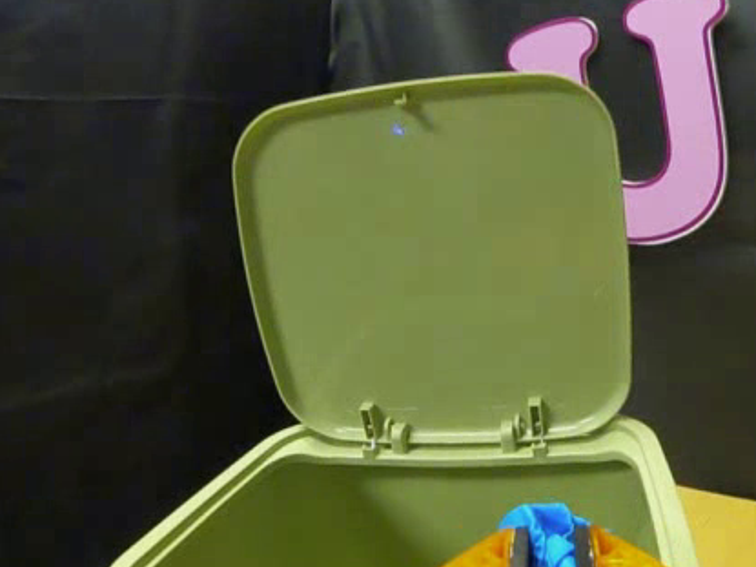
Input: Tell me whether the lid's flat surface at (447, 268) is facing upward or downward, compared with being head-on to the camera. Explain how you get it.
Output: Normal (right, down, forward): [-0.27, 0.19, -0.94]
Result: down
